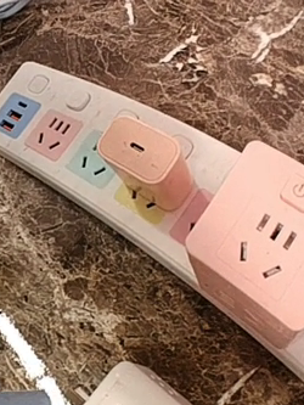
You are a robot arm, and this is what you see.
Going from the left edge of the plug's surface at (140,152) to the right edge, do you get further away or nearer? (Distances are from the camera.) nearer
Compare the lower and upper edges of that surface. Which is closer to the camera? lower
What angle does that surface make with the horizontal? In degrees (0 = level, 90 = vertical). 6 deg
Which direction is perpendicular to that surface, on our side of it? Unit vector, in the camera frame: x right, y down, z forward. (-0.24, -0.31, -0.92)
